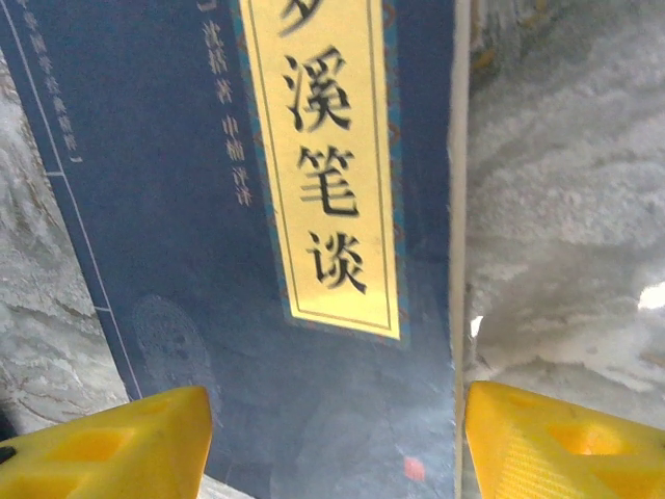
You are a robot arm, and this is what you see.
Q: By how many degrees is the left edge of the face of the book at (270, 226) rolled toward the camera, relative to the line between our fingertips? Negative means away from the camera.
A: -25
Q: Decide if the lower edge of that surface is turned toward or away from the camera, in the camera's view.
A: away
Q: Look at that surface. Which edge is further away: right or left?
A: left
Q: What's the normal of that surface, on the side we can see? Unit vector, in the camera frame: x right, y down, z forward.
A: (-0.42, 0.38, -0.82)
